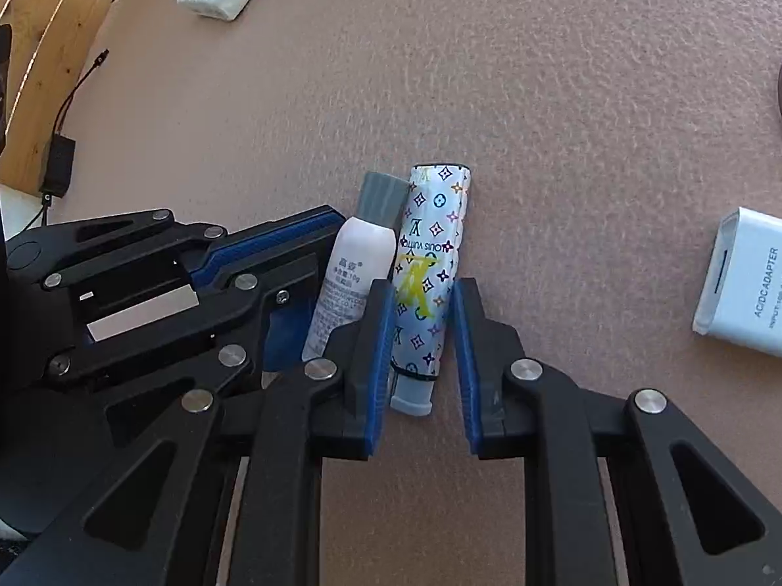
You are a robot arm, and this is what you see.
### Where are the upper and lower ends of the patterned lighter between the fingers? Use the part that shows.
[439, 162] and [408, 414]

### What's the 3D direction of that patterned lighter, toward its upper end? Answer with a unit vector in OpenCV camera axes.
x=0.12, y=-0.99, z=-0.12

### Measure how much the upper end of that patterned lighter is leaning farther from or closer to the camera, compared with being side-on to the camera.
Closer to the camera by 6°.

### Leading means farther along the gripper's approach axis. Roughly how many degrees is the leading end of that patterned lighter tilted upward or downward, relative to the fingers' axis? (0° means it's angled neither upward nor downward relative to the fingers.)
Upward by 67°.

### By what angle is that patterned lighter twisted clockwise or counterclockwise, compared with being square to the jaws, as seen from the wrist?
Clockwise by 7°.

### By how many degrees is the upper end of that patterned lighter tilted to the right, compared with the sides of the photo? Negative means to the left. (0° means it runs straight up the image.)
7

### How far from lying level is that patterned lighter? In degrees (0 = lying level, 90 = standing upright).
4°.

